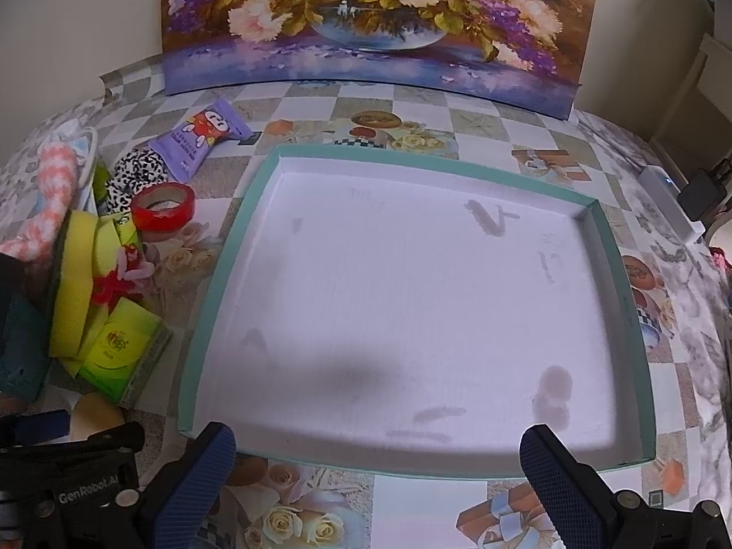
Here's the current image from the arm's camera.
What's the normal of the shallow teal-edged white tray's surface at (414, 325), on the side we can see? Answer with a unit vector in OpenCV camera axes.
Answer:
[0.04, -0.55, -0.84]
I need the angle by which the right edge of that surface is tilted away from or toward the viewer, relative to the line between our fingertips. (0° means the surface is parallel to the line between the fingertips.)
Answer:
3° away from the viewer
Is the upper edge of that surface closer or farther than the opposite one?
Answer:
farther
